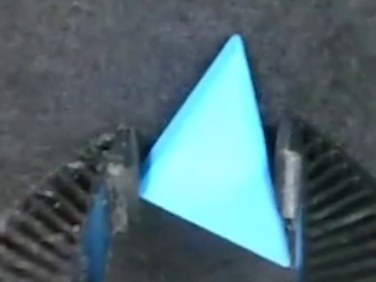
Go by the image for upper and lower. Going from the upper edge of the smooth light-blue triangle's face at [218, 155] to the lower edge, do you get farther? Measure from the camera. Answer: Yes.
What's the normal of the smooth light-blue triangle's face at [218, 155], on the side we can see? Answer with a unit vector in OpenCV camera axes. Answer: [-0.02, 0.42, -0.91]
